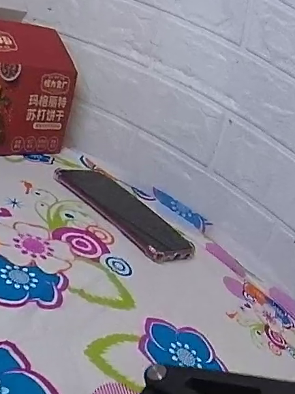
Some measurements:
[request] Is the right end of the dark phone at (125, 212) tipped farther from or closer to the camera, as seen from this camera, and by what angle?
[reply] closer by 28 degrees
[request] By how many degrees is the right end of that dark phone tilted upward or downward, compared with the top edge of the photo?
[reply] down by 37 degrees
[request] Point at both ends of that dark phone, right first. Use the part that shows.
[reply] (188, 263) and (59, 165)
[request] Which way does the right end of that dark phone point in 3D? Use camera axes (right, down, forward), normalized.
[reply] (0.76, 0.48, -0.44)
